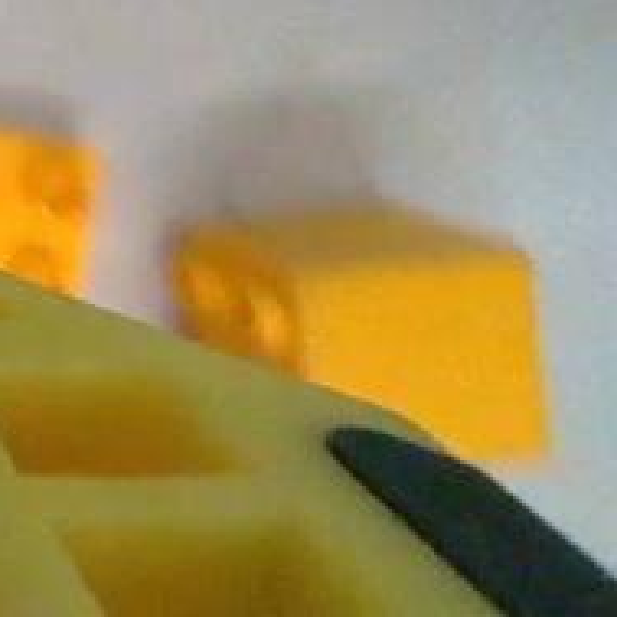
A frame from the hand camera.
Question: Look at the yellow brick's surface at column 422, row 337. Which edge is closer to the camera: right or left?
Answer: Left

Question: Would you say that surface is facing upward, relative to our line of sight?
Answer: No

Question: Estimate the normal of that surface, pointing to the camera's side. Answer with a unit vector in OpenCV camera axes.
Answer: [0.55, 0.26, -0.79]

